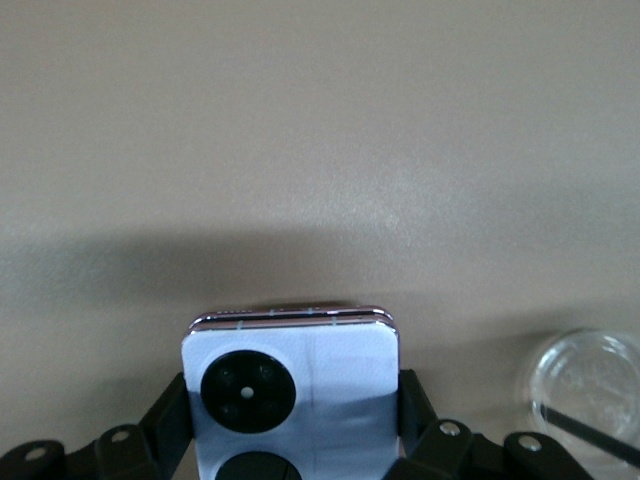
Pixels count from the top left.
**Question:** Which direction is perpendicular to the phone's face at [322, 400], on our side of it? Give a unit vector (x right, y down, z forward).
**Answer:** x=0.06, y=0.17, z=-0.98

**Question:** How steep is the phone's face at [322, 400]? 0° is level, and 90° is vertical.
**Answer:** 10 degrees

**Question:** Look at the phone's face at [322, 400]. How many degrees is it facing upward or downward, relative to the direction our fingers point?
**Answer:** 3 degrees downward

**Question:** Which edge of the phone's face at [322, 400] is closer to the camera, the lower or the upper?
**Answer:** the upper edge

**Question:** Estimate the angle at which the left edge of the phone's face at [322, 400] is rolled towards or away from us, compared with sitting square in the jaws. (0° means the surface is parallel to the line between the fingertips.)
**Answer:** 3 degrees towards us

